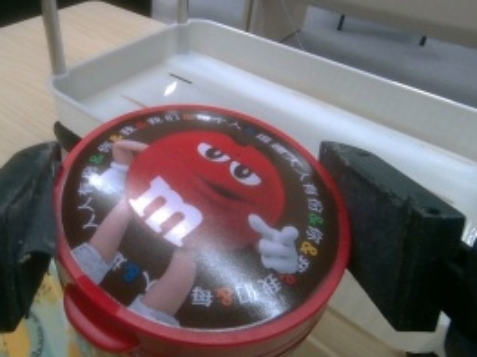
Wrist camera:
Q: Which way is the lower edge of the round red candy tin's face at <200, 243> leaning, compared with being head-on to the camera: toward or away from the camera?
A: toward
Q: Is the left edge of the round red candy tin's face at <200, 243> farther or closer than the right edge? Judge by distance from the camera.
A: closer
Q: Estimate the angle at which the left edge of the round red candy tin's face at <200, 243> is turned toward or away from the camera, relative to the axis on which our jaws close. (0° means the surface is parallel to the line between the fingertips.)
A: 3 degrees toward
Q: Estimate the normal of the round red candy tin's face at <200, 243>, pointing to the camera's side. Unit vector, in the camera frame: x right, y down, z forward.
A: [0.21, -0.63, -0.74]
